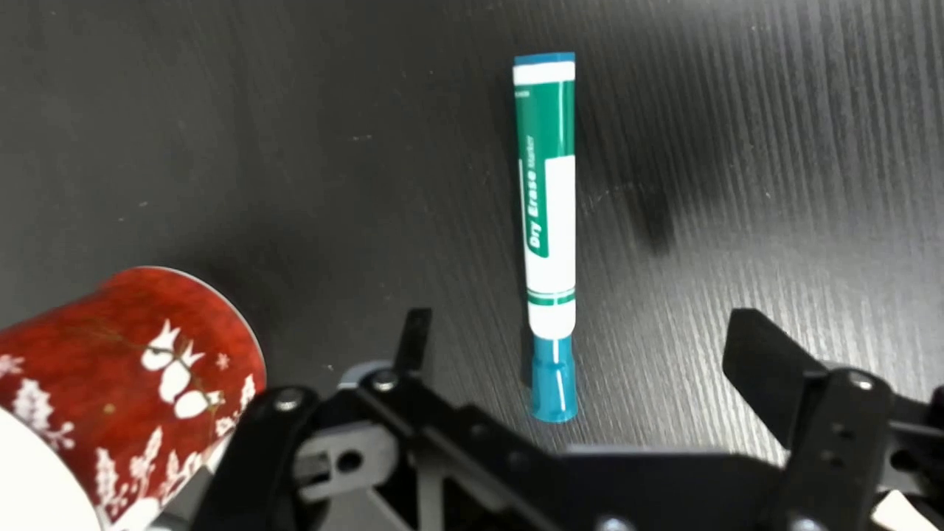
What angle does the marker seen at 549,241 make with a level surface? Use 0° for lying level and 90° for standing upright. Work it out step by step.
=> Ends: lower 554,423; upper 544,53
Axis, upper to lower (right, down, forward): x=0.08, y=0.93, z=0.37
Up: x=-0.17, y=0.34, z=-0.93
Result: 2°
